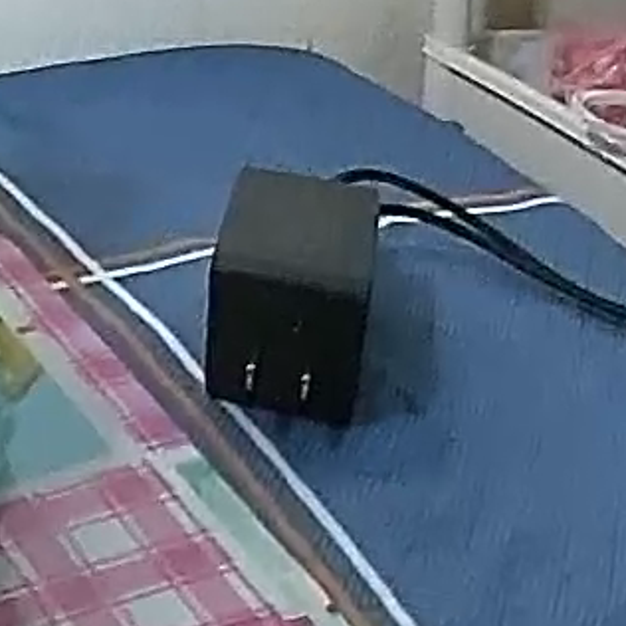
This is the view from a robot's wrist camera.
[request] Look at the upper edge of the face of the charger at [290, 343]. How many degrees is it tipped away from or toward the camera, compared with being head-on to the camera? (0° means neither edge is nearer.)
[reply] Toward the camera by 28 degrees.
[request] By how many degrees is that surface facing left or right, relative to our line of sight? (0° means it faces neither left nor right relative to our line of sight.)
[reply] Left by 5 degrees.
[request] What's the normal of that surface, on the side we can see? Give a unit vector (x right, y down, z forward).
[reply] [-0.06, 0.44, -0.90]
